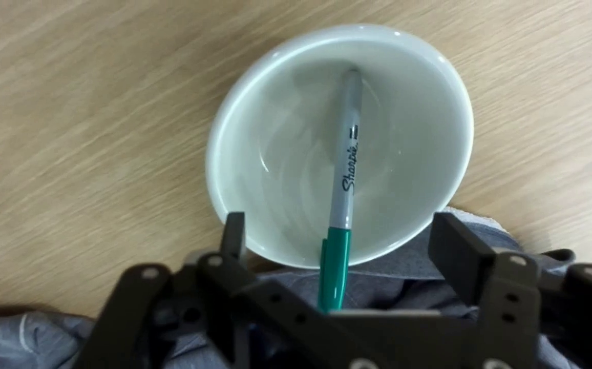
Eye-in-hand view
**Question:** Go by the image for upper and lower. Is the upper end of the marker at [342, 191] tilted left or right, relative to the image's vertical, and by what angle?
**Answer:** right by 6 degrees

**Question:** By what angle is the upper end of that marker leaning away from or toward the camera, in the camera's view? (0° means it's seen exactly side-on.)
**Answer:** away from the camera by 2 degrees

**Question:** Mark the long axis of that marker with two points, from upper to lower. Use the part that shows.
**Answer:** [355, 70] and [329, 312]

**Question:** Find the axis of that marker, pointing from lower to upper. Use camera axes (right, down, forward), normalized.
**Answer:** [0.11, -0.99, 0.03]

